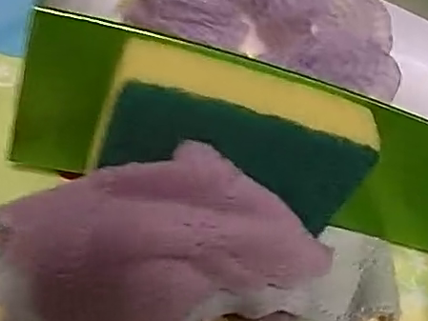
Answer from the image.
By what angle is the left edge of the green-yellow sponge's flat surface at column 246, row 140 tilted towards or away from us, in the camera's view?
7 deg towards
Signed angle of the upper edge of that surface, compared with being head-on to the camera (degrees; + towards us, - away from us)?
35
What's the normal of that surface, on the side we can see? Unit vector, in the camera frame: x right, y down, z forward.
(0.06, 0.59, -0.80)
